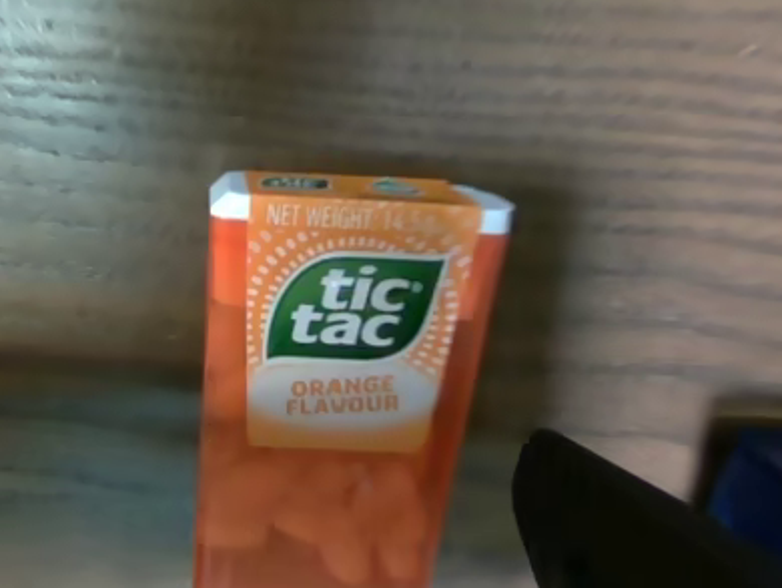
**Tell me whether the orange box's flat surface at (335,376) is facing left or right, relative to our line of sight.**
Right

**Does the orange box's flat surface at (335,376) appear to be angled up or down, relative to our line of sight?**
Down

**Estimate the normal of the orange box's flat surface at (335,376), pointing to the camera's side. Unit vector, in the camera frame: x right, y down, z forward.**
[0.27, 0.37, -0.89]

